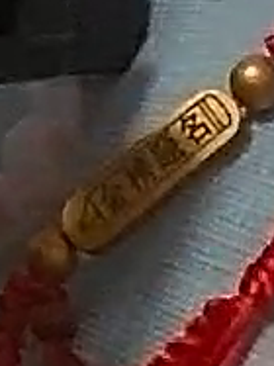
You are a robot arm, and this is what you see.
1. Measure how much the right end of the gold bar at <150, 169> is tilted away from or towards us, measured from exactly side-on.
2° towards us
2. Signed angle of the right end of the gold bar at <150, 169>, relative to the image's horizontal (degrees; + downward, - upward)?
-40
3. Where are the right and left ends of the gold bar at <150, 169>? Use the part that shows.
<235, 101> and <67, 241>
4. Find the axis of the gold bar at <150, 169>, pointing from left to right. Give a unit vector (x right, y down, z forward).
(0.79, -0.62, -0.05)
